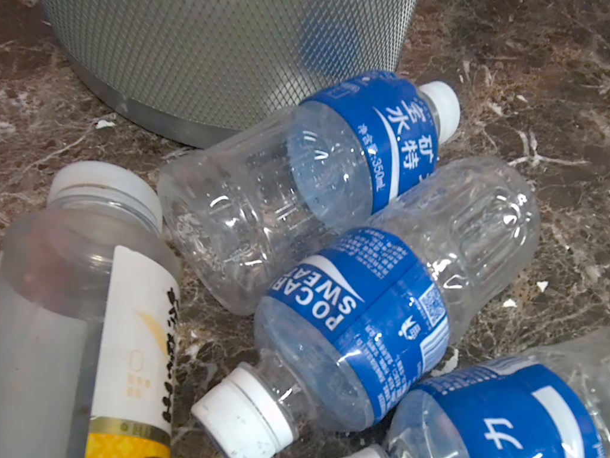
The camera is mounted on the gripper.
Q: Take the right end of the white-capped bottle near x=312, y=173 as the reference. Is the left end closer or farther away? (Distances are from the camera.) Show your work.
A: Ends: left x=180, y=252; right x=453, y=88
Axis, right to left (right, down, forward): [-0.78, 0.47, -0.40]
Result: Closer.
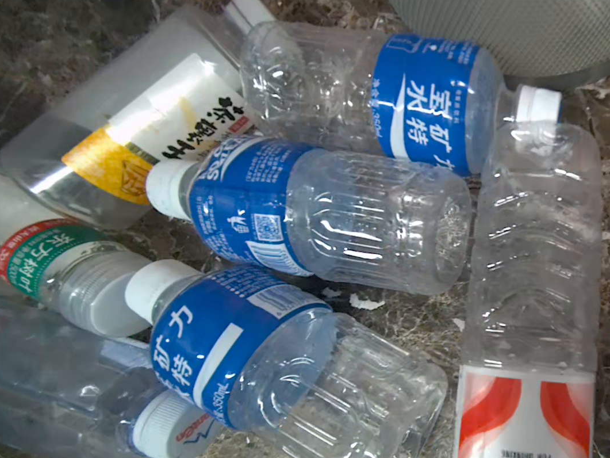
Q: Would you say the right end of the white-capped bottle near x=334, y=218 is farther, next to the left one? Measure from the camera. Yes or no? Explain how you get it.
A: Ends: right x=468, y=243; left x=147, y=182
Axis, left to right (right, down, forward): [0.82, 0.15, -0.55]
Result: No.
